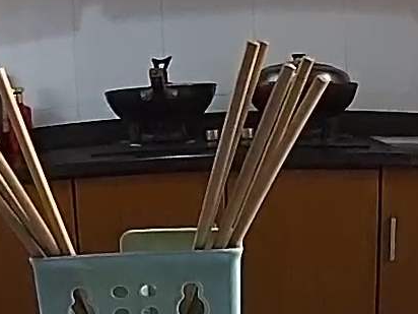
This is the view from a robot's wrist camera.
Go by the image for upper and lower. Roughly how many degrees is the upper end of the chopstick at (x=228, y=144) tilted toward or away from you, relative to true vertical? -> toward by 19 deg
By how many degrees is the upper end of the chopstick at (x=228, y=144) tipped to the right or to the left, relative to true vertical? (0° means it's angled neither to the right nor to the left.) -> right by 16 deg
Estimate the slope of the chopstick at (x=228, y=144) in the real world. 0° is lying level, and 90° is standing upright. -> 65 deg
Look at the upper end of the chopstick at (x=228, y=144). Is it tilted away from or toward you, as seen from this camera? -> toward
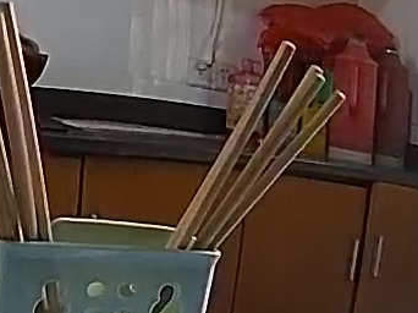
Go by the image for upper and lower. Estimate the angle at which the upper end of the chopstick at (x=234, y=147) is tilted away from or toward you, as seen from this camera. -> toward by 5 deg
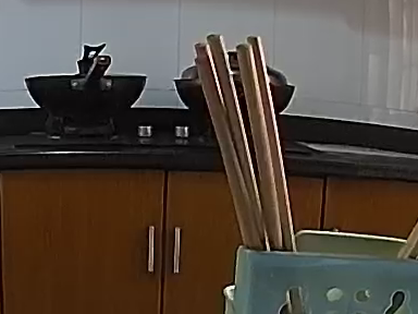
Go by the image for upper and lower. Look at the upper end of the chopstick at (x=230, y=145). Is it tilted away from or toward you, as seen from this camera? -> toward
